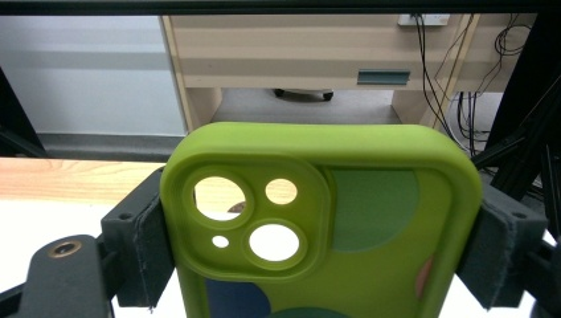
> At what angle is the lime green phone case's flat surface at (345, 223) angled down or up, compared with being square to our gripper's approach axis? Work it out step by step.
Normal (right, down, forward): (-0.03, 0.41, -0.91)
Fingers: (-0.01, -0.30, 0.95)
Result: down by 7 degrees
